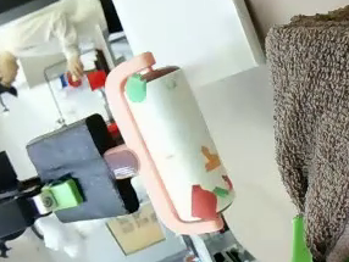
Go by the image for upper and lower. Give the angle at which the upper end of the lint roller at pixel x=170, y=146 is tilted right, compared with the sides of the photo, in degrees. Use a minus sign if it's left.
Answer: -26
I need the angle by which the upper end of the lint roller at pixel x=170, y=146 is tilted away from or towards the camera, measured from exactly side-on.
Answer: 5 degrees towards the camera
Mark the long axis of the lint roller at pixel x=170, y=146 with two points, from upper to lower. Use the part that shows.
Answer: x=129, y=59 and x=213, y=232
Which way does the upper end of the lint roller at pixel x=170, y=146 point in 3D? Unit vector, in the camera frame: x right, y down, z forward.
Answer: (-0.43, -0.90, -0.05)
